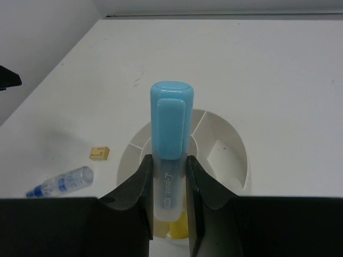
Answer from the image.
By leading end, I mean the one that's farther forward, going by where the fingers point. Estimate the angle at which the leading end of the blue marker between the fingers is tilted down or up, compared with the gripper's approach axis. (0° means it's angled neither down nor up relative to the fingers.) up by 73°
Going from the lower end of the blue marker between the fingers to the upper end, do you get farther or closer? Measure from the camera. closer
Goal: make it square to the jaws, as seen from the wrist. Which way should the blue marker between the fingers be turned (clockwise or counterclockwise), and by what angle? turn it counterclockwise by 3°
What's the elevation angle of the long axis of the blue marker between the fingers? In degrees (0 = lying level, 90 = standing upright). 57°
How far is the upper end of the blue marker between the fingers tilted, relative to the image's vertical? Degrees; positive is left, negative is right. -3
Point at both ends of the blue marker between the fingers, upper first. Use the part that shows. (173, 81) and (166, 221)
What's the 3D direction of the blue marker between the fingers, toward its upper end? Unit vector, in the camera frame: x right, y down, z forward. [0.05, -0.85, -0.52]
